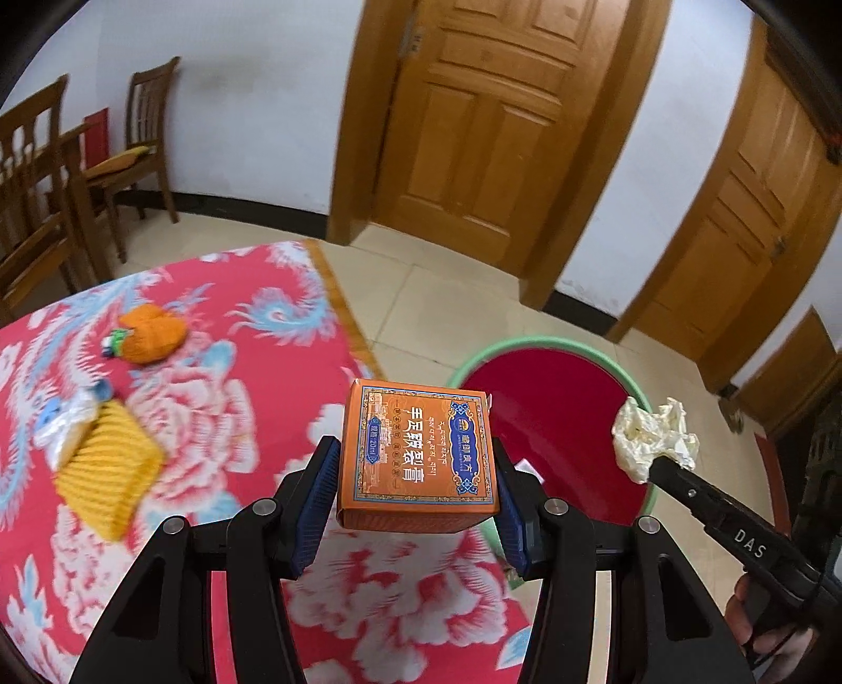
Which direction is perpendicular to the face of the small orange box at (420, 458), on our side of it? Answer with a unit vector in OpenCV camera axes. [0.16, -0.62, -0.77]
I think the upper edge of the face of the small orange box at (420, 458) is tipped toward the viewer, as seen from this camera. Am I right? No
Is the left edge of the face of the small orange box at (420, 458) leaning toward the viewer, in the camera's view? Yes
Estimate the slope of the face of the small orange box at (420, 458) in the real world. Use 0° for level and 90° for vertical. 7°
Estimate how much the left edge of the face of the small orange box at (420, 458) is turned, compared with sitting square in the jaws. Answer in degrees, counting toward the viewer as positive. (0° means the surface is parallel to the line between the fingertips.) 7
